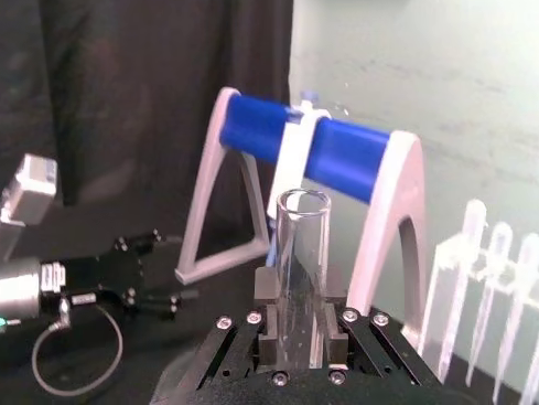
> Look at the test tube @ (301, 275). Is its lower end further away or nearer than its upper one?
Further away
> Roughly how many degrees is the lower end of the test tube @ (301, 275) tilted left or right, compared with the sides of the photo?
Left by 2°
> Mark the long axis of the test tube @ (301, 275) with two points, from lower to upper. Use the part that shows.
(298, 370) and (305, 189)
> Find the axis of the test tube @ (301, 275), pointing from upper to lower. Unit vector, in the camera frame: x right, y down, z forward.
[-0.02, 0.94, 0.34]
